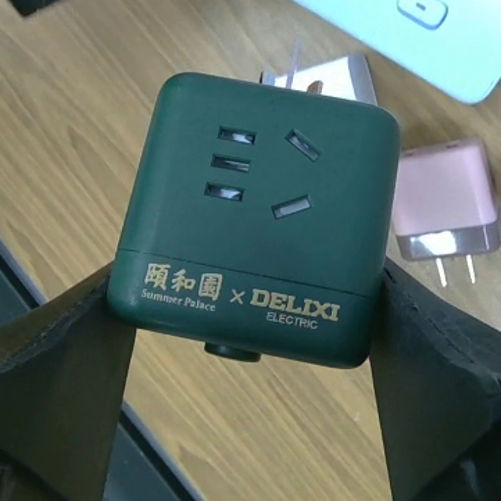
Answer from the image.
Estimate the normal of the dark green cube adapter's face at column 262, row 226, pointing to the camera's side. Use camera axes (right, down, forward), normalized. [-0.03, -0.05, -1.00]
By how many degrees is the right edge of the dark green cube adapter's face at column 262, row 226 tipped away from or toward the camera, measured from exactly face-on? 0 degrees.
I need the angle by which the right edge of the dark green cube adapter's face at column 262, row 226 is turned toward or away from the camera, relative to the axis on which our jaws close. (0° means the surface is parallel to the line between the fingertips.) Away by 1 degree.
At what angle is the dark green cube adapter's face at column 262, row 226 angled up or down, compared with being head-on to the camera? Up by 6 degrees.
